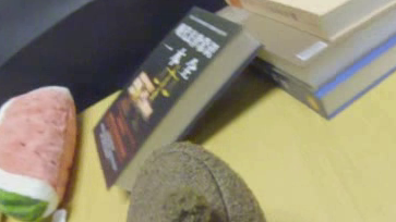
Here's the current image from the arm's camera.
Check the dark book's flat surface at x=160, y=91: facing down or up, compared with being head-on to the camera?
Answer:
Up.
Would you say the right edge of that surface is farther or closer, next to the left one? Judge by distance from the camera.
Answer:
Closer.
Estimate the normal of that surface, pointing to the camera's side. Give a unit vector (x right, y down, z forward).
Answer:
x=-0.70, y=-0.41, z=-0.58
